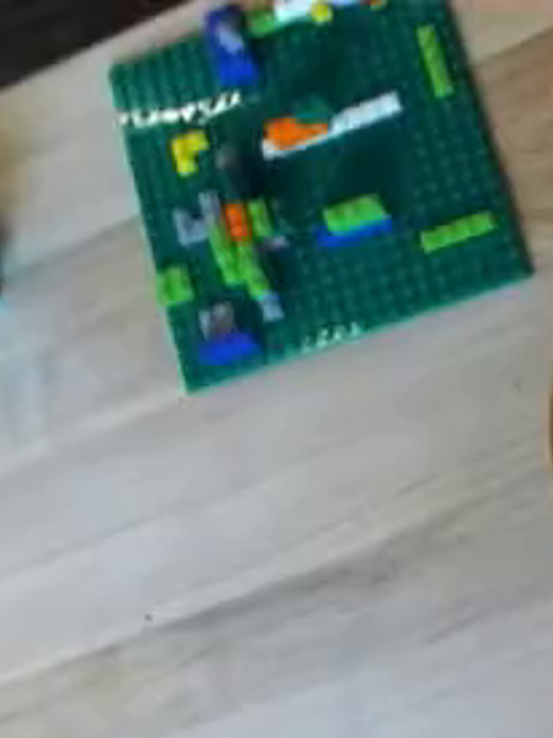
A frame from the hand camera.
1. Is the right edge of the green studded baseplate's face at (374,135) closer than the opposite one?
Yes.
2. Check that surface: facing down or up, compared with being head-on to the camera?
Up.
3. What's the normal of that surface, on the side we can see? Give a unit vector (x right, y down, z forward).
x=-0.46, y=-0.24, z=-0.85
